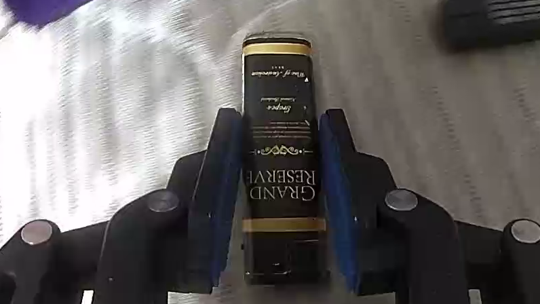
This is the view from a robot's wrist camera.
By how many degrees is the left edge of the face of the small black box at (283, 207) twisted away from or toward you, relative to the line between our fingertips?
Away by 1 degree
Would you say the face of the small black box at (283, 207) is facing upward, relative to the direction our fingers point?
Yes
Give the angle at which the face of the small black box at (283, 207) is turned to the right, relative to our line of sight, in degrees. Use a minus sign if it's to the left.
0
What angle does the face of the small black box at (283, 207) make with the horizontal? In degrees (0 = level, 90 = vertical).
4 degrees
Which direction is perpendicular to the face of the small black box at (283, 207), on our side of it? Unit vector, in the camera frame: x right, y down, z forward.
x=-0.03, y=-0.18, z=-0.98
